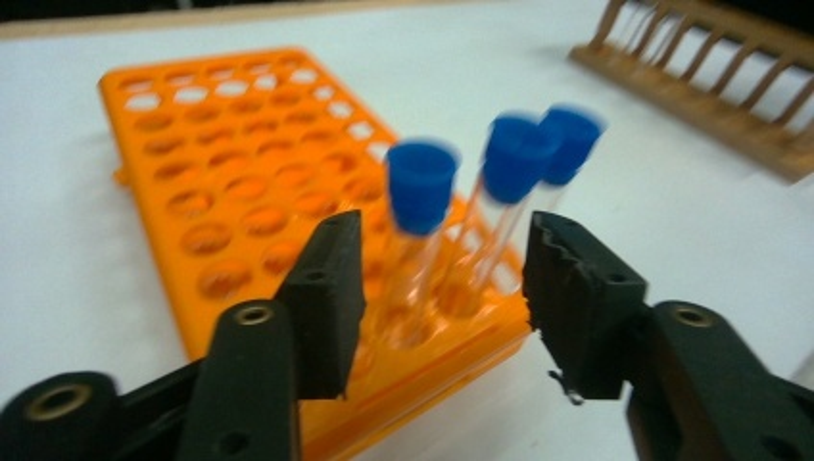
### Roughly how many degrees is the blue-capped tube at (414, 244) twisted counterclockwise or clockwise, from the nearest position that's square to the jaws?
Clockwise by 5 degrees.

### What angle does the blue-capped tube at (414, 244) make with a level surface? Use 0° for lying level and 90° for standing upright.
87 degrees.

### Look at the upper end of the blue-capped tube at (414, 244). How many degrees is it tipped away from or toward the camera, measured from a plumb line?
Toward by 1 degree.

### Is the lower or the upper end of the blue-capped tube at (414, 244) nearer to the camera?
Upper.

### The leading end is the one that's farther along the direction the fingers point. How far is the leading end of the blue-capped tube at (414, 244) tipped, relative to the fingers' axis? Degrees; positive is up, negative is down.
-61

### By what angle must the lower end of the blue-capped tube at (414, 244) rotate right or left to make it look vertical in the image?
Turn it right by 7 degrees.

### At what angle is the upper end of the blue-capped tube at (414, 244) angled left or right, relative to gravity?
Left by 3 degrees.

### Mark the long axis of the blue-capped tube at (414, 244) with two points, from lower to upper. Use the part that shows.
(401, 348) and (427, 142)

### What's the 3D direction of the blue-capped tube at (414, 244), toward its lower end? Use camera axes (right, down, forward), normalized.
x=-0.07, y=0.69, z=0.72

